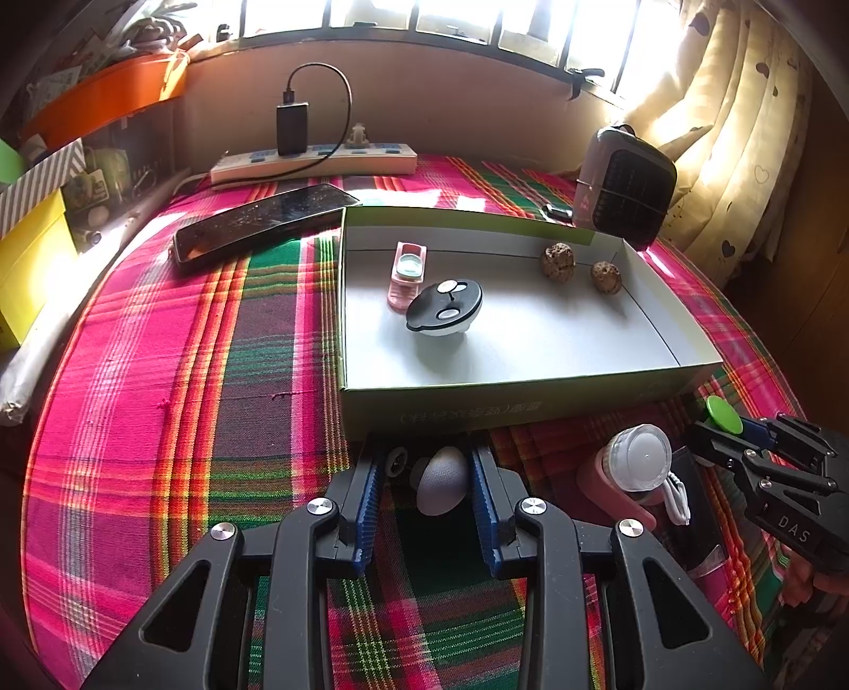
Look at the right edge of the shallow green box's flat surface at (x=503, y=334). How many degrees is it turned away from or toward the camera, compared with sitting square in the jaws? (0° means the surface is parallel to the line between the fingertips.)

8° away from the camera

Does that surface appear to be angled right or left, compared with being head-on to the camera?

right

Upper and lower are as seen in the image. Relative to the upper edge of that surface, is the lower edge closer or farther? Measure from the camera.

closer

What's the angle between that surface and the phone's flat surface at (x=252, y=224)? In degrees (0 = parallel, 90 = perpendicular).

1°

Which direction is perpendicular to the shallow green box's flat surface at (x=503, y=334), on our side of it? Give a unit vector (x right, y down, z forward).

[0.15, -0.66, -0.73]

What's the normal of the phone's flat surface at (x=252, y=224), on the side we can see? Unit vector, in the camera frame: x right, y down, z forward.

[0.13, -0.68, -0.72]

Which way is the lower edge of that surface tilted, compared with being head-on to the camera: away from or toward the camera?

toward the camera

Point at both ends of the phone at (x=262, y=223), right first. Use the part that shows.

(x=358, y=198) and (x=170, y=259)

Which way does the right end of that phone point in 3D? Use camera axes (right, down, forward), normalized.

[0.75, -0.40, 0.53]

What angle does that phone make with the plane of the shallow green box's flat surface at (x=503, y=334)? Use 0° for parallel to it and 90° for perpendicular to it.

1°

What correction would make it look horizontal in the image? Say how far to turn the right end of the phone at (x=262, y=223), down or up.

turn it 18° down

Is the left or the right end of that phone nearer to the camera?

the left end

